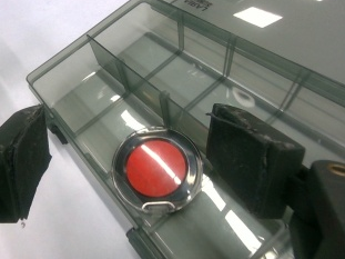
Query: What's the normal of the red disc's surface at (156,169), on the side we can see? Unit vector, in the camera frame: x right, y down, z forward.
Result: (-0.03, -0.47, -0.88)
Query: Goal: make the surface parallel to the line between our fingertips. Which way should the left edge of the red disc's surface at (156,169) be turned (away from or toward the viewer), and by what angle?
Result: turn it toward the viewer by 15°
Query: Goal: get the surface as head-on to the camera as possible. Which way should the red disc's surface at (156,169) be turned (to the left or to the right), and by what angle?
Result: turn it to the right by 5°
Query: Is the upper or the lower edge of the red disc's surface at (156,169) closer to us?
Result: the lower edge
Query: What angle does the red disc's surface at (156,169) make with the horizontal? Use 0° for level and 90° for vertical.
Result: 2°
